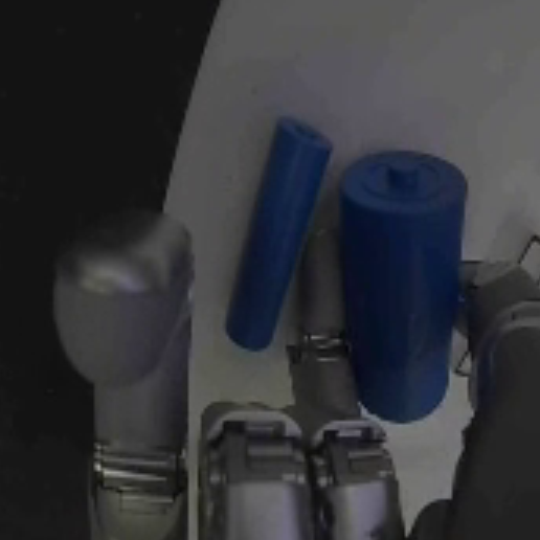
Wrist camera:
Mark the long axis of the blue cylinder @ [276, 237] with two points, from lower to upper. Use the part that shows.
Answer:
[246, 347] and [309, 128]
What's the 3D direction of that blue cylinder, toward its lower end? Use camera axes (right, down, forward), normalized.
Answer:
x=-0.30, y=0.86, z=0.41
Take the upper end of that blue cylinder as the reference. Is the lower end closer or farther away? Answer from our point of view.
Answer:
farther away
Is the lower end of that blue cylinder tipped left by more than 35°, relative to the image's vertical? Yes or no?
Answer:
no
